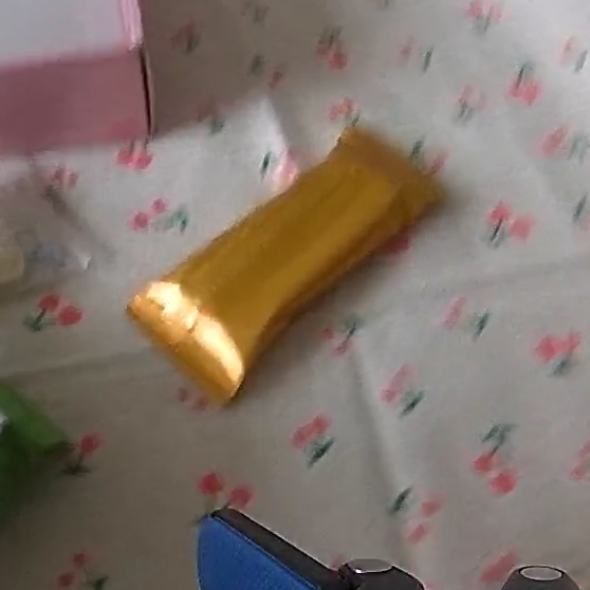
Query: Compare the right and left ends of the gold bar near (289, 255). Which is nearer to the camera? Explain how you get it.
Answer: Ends: right (409, 145); left (163, 361)
Axis, left to right (right, down, forward): (0.70, -0.60, 0.38)
Result: Left
